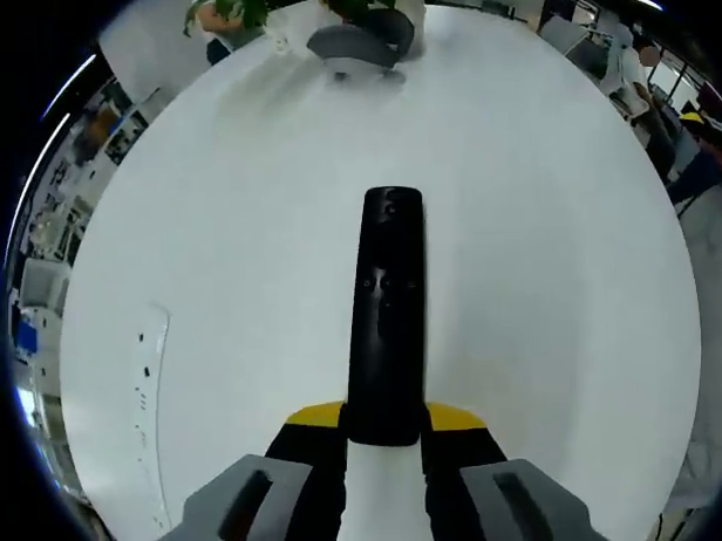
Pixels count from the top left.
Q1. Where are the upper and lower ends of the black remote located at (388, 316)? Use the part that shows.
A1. (395, 186) and (381, 445)

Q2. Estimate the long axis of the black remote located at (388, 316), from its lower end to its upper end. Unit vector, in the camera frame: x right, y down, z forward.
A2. (0.09, -0.94, 0.32)

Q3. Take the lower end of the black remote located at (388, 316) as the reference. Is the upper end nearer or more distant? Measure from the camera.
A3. more distant

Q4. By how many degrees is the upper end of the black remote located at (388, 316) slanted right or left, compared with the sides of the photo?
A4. 3° right

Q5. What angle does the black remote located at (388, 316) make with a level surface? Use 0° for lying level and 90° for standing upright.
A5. 1°

